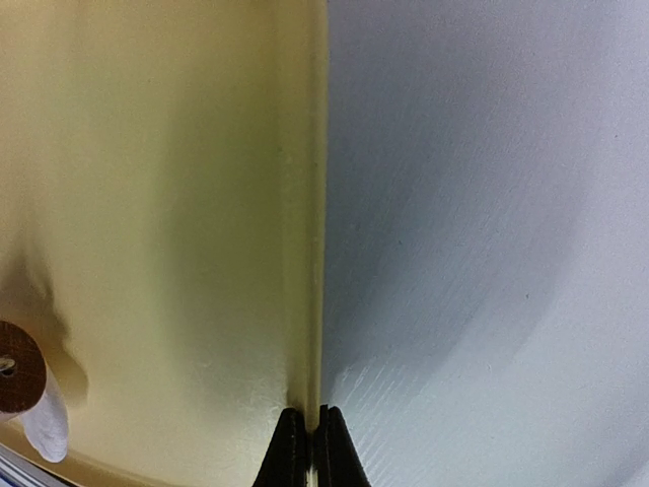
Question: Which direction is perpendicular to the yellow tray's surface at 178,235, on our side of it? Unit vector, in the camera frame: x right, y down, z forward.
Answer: (-0.04, 0.31, -0.95)

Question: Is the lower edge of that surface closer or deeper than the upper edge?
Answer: Deeper

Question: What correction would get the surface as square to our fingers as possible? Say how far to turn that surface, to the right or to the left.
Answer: Turn it right by 3°

